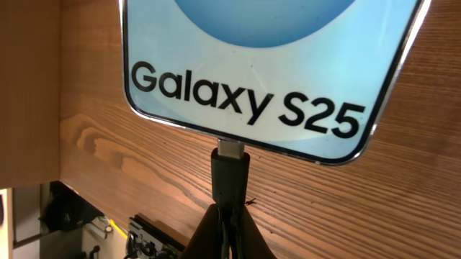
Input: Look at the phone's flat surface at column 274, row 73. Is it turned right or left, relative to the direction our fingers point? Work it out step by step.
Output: Normal (right, down, forward): (-0.28, 0.29, -0.92)
Fingers: (0.00, -0.42, 0.91)
Result: left
